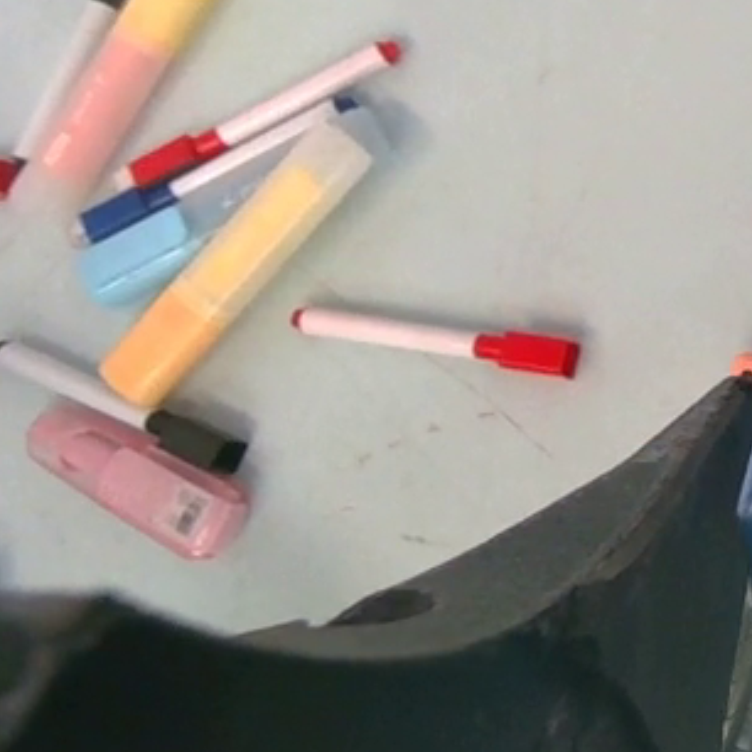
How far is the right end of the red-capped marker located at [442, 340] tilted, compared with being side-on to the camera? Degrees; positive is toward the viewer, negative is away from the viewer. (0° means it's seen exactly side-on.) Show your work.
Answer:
Ends: right [579, 360]; left [291, 317]
Axis, left to right (right, down, forward): x=0.80, y=0.16, z=-0.58
Result: 33
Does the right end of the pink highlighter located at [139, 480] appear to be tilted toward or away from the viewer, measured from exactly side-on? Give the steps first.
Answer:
Ends: right [234, 537]; left [37, 419]
Axis, left to right (right, down, forward): x=0.70, y=0.44, z=-0.56
Result: Toward the viewer.
